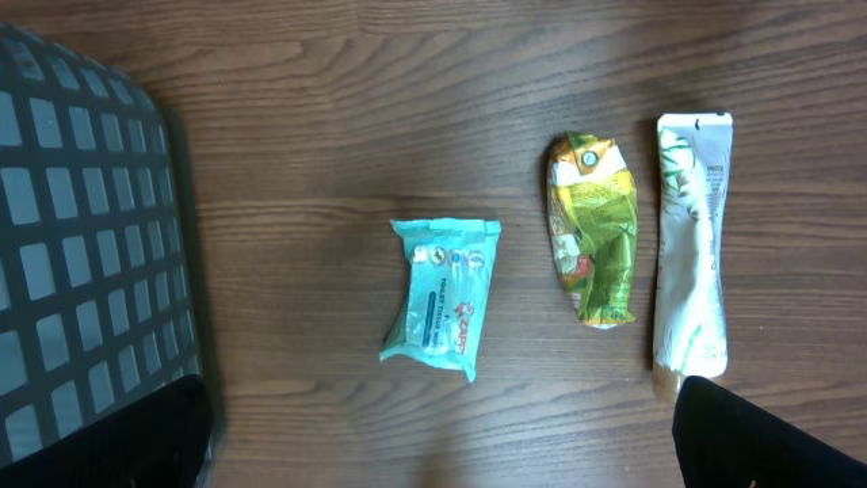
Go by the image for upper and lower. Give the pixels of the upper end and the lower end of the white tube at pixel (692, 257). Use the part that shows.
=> (697, 111) and (686, 403)
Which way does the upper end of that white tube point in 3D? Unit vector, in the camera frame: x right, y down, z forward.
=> x=-0.06, y=-0.99, z=-0.16
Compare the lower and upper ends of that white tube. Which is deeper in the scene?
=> lower
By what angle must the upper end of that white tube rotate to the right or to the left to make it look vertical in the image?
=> turn it 2 degrees left
